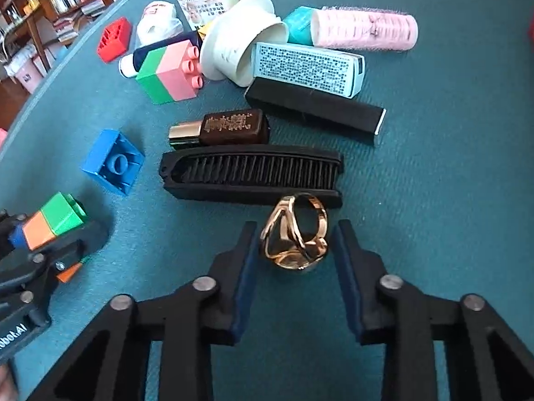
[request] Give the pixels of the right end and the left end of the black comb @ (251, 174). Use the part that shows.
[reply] (343, 169) and (159, 177)
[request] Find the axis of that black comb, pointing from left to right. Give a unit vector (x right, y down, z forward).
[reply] [0.96, -0.02, -0.28]
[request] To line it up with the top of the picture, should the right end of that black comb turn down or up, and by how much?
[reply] Turn it 2 deg down
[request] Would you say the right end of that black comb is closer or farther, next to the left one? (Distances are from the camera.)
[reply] Closer
